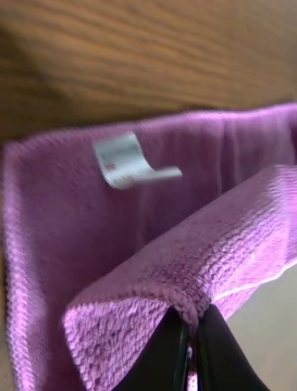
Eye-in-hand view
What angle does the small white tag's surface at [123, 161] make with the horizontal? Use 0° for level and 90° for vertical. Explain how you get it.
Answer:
Normal (right, down, forward): [0.72, 0.07, -0.69]
Up: [0.74, 0.13, -0.66]
Result: 4°
